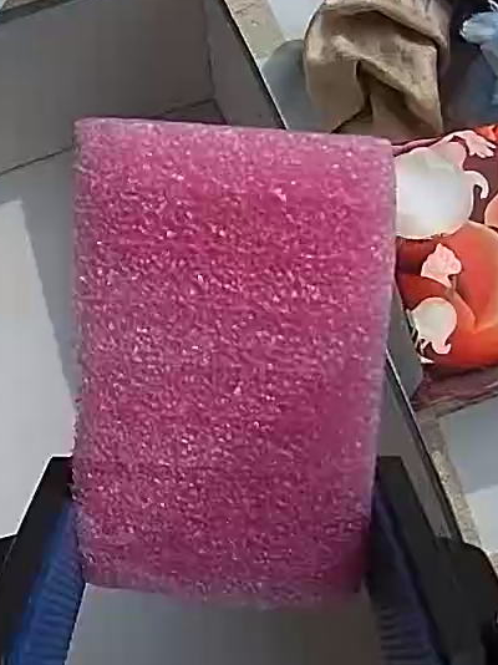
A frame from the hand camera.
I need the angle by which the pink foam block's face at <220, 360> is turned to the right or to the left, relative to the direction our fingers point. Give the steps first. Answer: Normal (right, down, forward): (0.02, 0.18, -0.98)
Fingers: (-0.04, -0.32, 0.95)
Result: To the left by 1 degree
